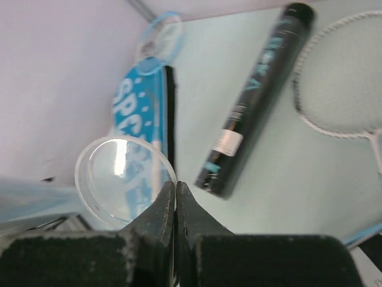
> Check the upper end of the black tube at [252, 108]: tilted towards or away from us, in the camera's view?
Away from us
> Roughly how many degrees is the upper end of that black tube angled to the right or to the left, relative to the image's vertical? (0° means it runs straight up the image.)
27° to the right
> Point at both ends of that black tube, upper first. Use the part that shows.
[304, 4] and [209, 192]
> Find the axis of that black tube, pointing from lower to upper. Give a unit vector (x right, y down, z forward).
x=0.45, y=-0.89, z=0.09
